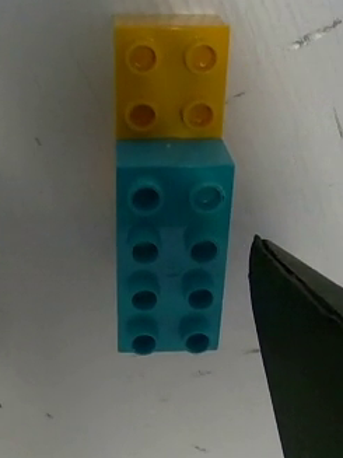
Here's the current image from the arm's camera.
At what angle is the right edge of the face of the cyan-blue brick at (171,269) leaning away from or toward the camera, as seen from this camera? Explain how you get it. Normal (right, down, forward): (0.10, 0.50, -0.86)
Result: Away from the camera by 7°
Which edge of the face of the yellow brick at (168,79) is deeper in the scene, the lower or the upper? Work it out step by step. Normal (right, down, forward): (0.11, 0.49, -0.86)
Result: The lower edge
